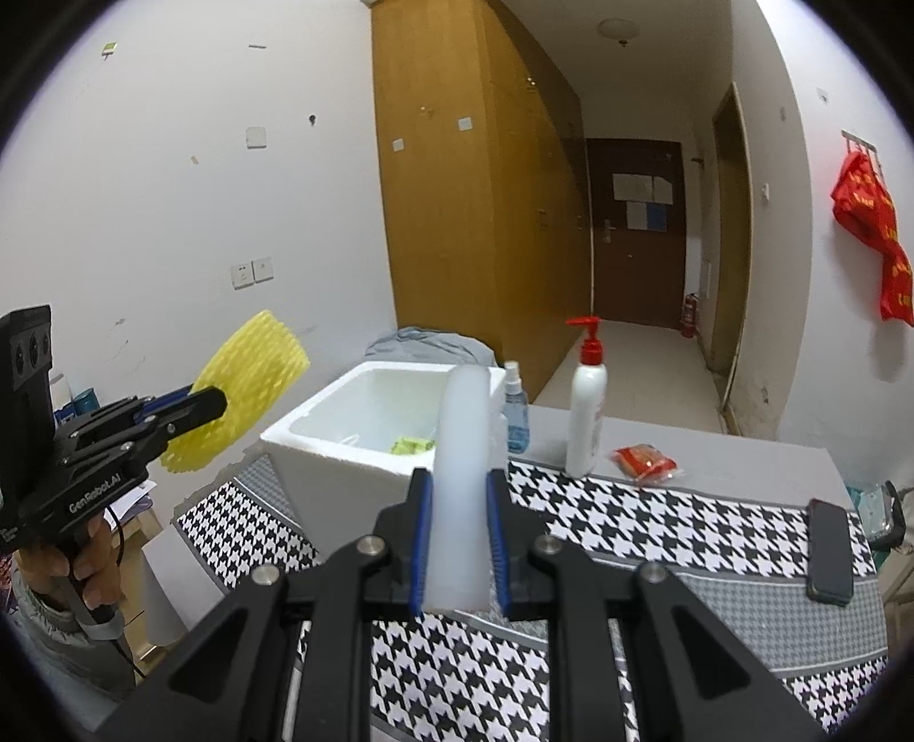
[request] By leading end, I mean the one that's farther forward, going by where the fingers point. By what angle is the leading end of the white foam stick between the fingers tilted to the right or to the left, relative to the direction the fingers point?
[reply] 2° right.
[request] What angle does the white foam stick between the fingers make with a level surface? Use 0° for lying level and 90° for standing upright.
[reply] 25°.
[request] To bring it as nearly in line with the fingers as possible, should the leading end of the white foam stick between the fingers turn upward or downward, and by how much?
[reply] Turn it 36° down.
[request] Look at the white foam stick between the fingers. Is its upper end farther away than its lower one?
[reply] Yes.
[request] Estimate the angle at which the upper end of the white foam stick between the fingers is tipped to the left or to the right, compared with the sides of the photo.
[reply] 1° right.
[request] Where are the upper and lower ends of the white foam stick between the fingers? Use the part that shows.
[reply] [465, 365] and [458, 613]
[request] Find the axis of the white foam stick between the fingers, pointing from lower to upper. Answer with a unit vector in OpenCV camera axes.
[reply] (0.03, -0.74, 0.67)
